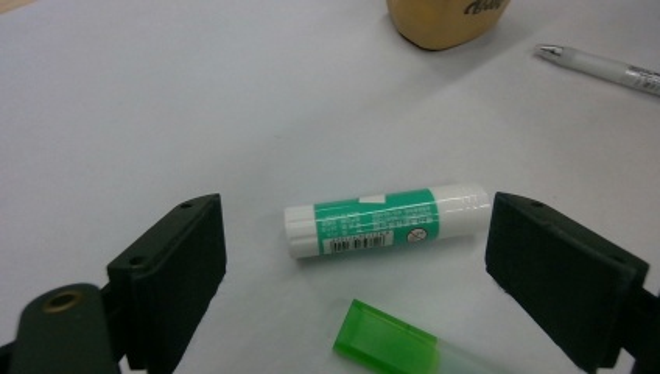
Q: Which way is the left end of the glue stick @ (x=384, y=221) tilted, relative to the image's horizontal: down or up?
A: Down.
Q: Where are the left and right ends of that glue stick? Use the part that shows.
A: (x=286, y=237) and (x=490, y=203)
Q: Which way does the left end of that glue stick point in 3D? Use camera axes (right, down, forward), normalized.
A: x=-0.99, y=0.16, z=-0.04
